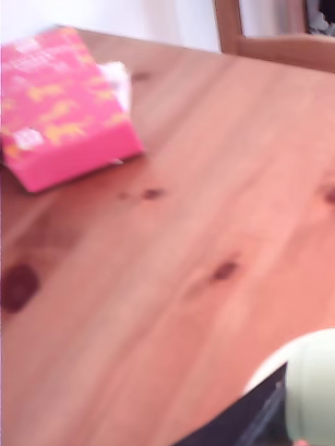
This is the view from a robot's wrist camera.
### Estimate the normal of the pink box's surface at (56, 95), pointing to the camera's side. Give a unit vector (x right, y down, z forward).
(-0.27, -0.66, -0.70)

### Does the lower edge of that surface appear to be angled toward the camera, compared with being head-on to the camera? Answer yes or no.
yes

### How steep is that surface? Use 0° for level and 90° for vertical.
1°

